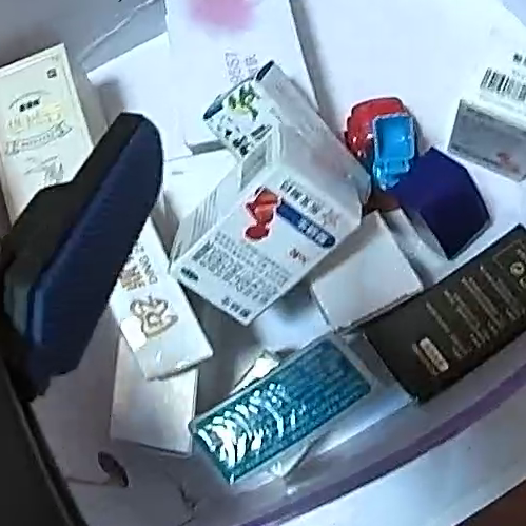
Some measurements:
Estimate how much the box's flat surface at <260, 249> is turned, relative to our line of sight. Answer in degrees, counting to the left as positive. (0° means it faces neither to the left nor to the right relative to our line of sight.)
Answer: 1
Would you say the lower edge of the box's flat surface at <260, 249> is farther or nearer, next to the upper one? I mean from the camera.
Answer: farther
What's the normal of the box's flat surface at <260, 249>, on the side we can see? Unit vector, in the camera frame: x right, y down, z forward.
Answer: x=-0.01, y=0.55, z=-0.83
